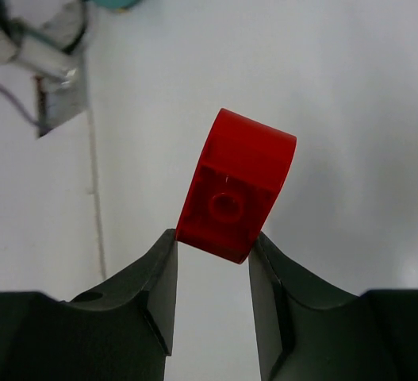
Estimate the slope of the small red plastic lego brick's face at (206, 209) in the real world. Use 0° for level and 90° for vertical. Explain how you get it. Normal (right, down, forward): (-0.22, 0.44, -0.87)
Up: (-0.53, -0.13, -0.84)
Result: 38 degrees
